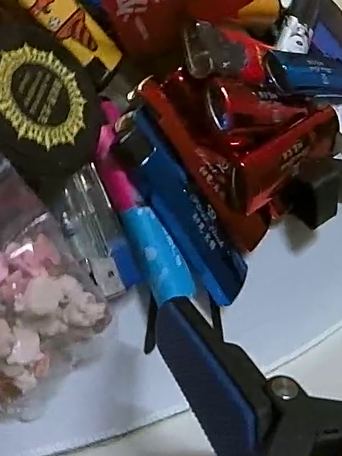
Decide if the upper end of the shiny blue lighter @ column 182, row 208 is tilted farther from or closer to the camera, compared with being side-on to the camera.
Closer to the camera
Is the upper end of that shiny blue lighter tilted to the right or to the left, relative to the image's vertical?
To the left
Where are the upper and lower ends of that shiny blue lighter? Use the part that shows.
column 120, row 121 and column 236, row 300
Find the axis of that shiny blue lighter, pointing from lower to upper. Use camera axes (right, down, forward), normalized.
(-0.53, -0.76, -0.39)
